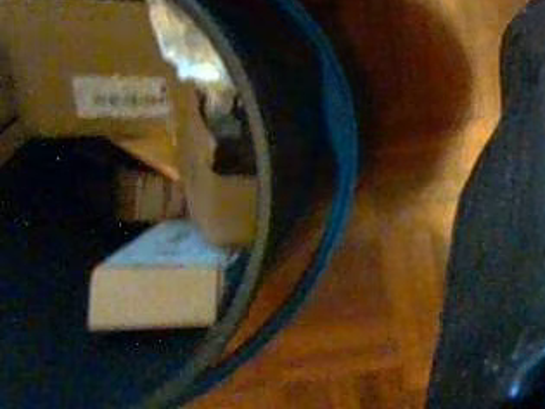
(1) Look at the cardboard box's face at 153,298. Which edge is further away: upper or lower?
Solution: Lower.
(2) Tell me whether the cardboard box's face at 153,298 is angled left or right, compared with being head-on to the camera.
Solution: Left.
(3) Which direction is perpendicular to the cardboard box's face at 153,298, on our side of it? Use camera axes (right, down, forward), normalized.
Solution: (-0.18, 0.20, -0.96)
